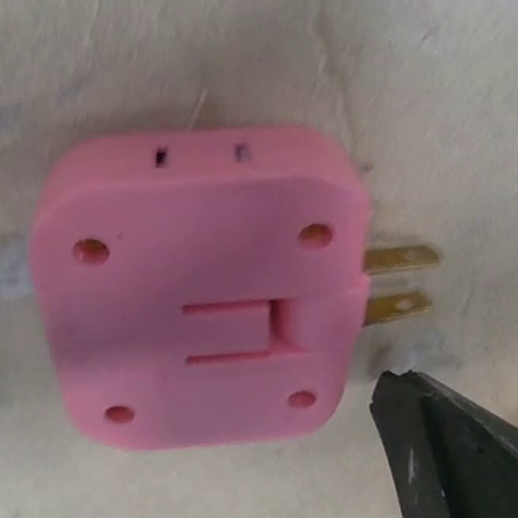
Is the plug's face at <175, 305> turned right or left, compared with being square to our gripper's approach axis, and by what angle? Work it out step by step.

Normal (right, down, forward): (0.12, 0.60, -0.79)
Fingers: (-0.04, -0.73, 0.68)
Result: Right by 4°

